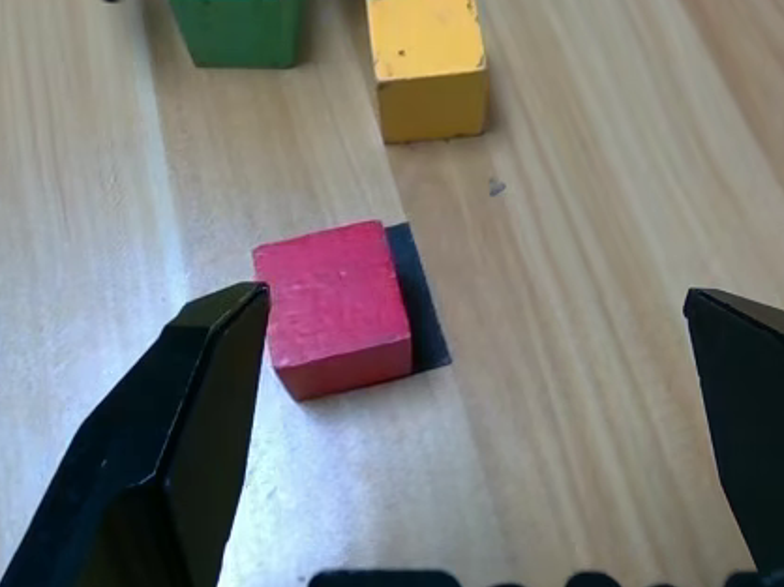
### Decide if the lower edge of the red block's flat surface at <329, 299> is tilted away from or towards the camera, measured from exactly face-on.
Towards the camera

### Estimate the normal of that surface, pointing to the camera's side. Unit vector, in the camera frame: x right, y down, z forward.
x=-0.03, y=-0.34, z=-0.94

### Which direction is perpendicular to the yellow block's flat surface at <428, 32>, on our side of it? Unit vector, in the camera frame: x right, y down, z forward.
x=-0.04, y=-0.35, z=-0.93

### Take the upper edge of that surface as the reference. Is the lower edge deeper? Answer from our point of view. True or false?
False

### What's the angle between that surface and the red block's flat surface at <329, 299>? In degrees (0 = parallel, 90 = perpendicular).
1°

